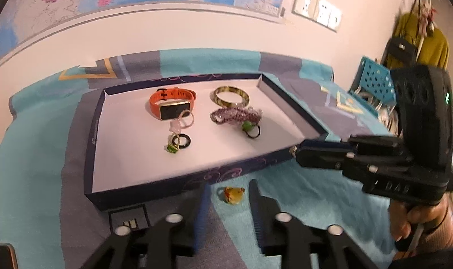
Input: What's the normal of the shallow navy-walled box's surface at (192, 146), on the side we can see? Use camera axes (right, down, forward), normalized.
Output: [0.17, -0.71, -0.68]
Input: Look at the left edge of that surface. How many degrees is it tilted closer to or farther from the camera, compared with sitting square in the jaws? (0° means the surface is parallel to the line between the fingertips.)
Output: Closer by 10 deg.
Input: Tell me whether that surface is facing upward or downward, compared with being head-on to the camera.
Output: Up.
